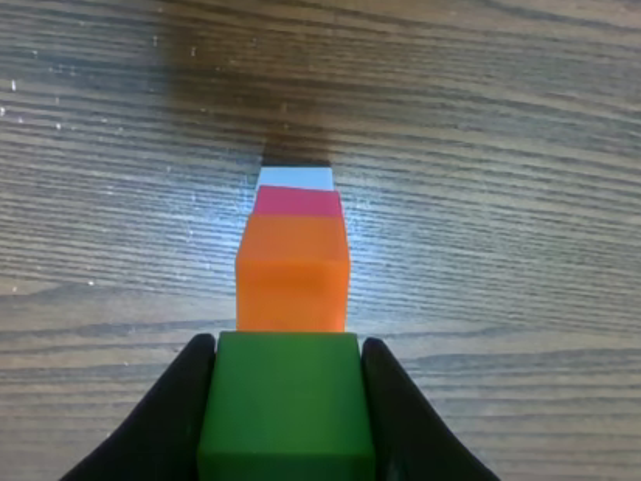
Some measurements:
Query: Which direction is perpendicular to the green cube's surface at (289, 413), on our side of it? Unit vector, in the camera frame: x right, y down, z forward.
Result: x=0.08, y=-0.84, z=-0.54
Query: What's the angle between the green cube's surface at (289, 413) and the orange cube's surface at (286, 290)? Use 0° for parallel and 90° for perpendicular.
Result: 79 degrees.
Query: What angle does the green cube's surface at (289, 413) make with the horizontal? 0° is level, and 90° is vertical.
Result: 82 degrees.
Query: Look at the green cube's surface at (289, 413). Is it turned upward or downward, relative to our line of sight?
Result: Upward.
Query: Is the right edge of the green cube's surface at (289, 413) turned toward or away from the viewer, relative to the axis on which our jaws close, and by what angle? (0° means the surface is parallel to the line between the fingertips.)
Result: 1 degree away from the viewer.
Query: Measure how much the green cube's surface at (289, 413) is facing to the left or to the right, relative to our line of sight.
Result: 4 degrees to the right.
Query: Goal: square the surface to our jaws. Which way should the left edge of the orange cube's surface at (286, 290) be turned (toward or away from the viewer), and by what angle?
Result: Turn it 2 degrees toward the viewer.
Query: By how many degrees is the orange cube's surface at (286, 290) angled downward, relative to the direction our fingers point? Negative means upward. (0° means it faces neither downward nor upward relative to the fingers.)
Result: -10
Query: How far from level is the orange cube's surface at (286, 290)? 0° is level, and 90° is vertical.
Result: 4 degrees.
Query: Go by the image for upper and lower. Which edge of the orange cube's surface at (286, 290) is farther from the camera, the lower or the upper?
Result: The lower edge.
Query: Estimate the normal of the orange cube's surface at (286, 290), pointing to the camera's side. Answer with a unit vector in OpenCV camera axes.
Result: x=0.02, y=0.37, z=-0.93
